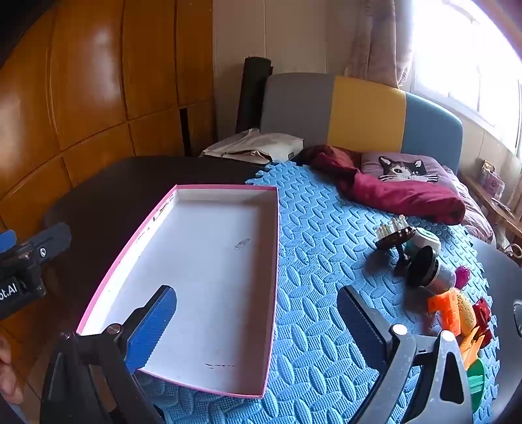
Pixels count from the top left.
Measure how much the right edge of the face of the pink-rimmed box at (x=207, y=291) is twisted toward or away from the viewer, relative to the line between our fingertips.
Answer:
0°.
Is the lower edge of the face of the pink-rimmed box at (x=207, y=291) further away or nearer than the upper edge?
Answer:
Nearer.
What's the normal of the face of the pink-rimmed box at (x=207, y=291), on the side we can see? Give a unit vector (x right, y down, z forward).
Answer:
[0.01, -0.82, -0.57]
